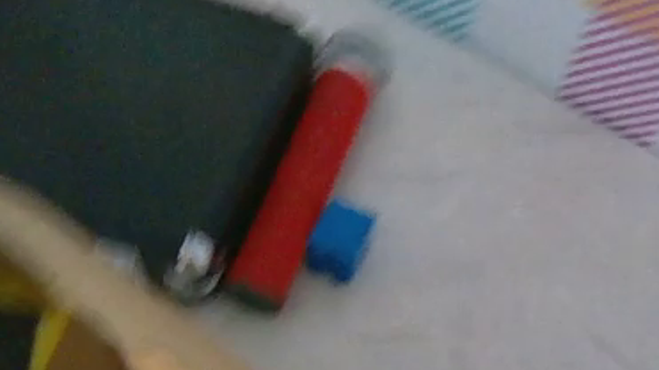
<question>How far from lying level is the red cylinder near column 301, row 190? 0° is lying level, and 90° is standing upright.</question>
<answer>2°</answer>
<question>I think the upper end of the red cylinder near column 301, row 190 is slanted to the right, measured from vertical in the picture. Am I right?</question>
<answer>Yes</answer>
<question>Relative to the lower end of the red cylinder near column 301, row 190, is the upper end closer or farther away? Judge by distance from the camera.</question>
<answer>Farther away</answer>
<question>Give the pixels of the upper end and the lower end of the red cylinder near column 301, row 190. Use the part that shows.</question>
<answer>column 354, row 70 and column 251, row 304</answer>
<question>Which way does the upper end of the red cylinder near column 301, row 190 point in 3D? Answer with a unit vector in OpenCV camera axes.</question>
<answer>(0.34, -0.75, 0.56)</answer>
